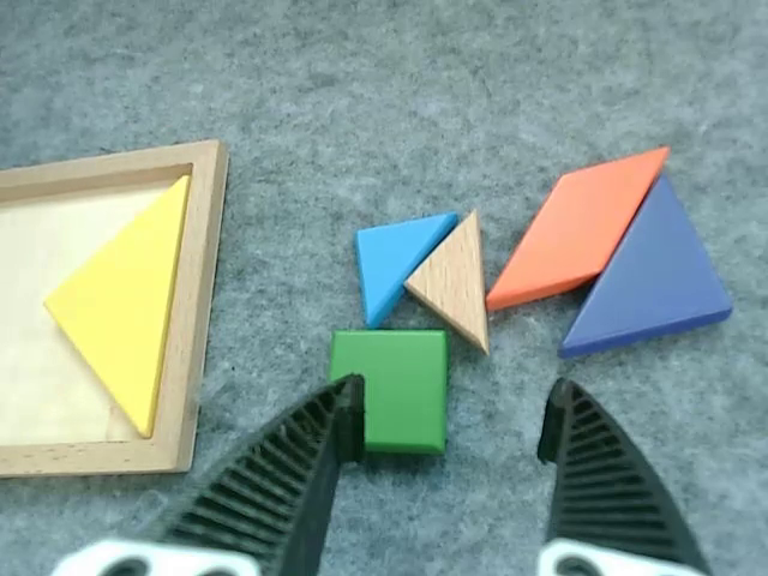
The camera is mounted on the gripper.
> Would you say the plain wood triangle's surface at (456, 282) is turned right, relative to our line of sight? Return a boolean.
False
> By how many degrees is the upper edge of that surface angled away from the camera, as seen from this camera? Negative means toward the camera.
25
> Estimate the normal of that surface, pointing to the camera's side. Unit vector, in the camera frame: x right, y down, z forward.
[-0.26, -0.41, -0.88]
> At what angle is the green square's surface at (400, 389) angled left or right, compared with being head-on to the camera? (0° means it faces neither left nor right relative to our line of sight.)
Left by 10 degrees
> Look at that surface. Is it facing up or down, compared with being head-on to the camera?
Up
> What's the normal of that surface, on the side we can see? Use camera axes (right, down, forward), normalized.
[-0.20, -0.41, -0.89]
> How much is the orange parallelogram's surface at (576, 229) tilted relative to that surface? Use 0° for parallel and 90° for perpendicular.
2 degrees
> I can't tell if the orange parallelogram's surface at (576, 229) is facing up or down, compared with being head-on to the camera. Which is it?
Up
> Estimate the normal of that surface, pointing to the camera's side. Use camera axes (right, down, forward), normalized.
[-0.23, -0.39, -0.89]
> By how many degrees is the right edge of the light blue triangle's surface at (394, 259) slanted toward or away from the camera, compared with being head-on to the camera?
Toward by 11 degrees
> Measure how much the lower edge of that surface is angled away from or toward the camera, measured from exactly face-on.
Toward by 26 degrees
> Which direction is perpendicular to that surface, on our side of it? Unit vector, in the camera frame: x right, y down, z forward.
[-0.19, -0.39, -0.90]
